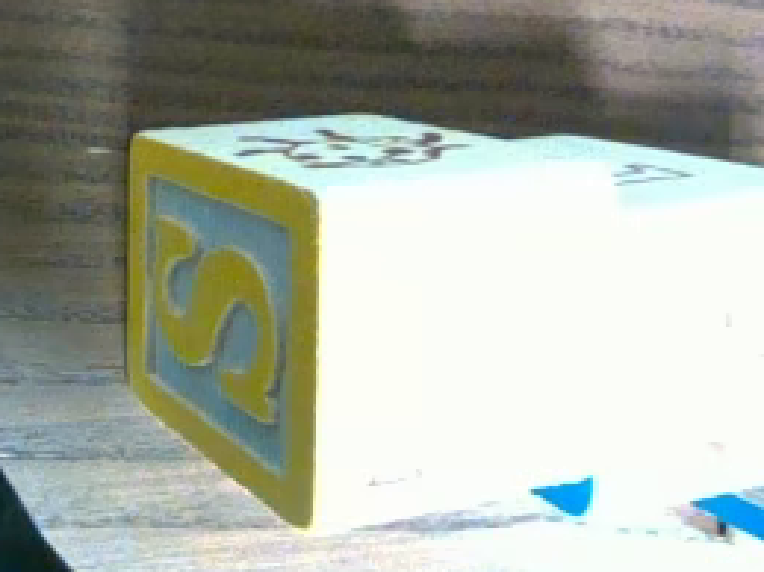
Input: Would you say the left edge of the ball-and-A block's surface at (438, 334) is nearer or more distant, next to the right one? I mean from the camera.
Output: Nearer
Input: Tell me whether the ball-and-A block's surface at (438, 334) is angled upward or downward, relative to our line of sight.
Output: Downward
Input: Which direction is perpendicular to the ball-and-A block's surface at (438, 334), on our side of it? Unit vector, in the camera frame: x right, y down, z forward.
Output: [0.67, 0.22, -0.71]
